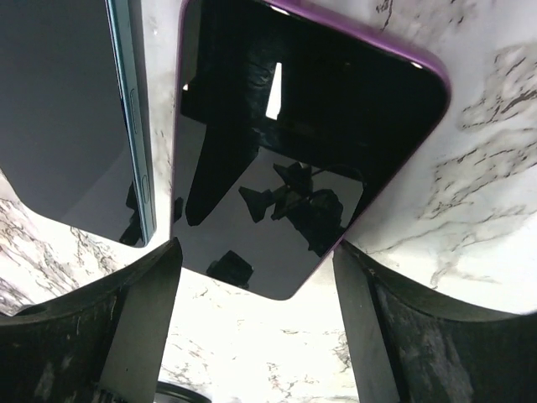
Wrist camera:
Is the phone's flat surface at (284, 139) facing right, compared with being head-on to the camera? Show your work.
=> Normal (right, down, forward): (-0.19, 0.73, -0.65)
Result: No
